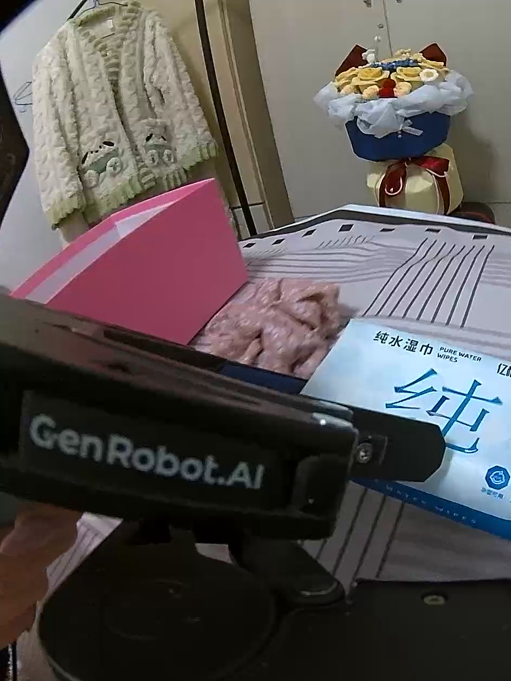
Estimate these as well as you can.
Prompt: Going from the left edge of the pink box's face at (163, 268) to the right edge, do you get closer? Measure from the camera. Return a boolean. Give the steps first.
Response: Normal (right, down, forward): [0.77, 0.02, -0.63]
Result: false

